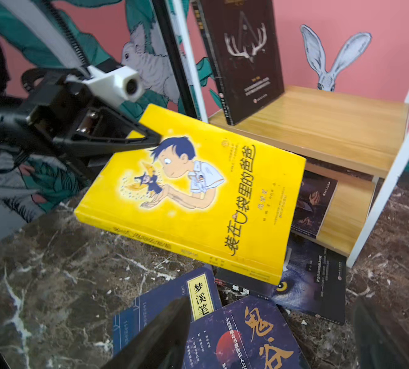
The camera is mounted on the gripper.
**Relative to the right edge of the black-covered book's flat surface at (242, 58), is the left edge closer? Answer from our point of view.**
Yes.

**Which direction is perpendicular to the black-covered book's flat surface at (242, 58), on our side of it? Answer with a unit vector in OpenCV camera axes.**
(0.58, 0.22, -0.79)

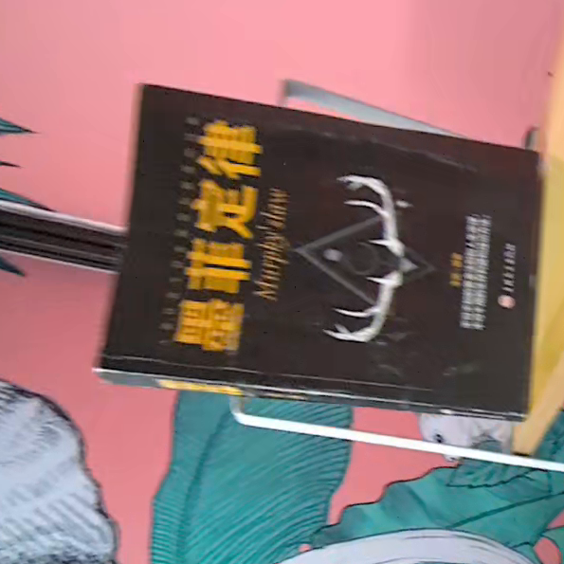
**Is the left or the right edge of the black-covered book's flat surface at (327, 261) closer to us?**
The right edge.

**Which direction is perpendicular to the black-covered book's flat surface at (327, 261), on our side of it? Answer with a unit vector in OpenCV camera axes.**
(-0.30, -0.41, -0.86)

